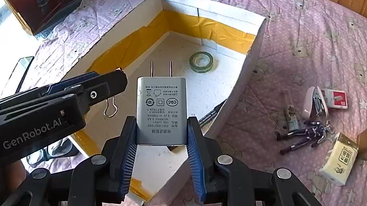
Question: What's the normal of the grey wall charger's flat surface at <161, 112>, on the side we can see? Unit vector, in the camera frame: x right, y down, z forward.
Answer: (0.09, -0.21, -0.97)

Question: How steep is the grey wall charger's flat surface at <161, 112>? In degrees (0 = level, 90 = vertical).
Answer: 20 deg.

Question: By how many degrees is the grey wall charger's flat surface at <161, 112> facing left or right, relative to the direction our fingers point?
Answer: Left by 1 deg.

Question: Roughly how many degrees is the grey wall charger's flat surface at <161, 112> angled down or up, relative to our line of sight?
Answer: Up by 9 deg.

